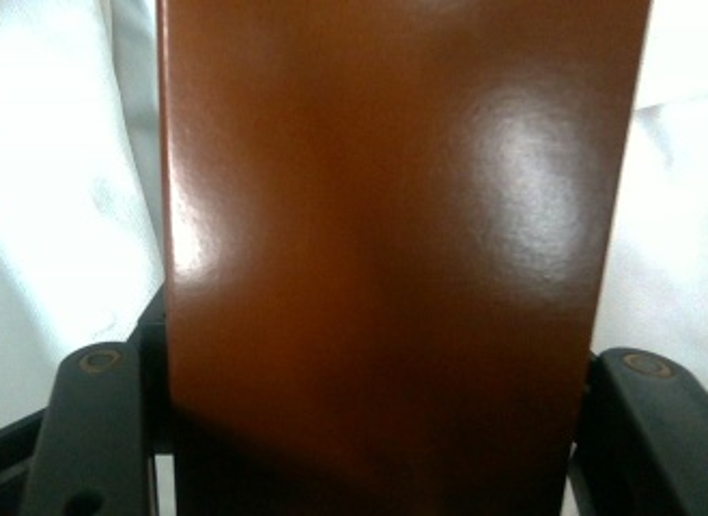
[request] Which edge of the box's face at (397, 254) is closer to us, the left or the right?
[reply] the left edge
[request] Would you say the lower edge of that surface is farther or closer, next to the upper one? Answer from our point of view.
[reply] farther
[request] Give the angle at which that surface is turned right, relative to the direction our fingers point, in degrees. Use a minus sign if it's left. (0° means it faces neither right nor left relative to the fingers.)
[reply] -3
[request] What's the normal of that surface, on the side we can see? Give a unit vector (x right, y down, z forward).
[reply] [0.07, 0.21, -0.98]
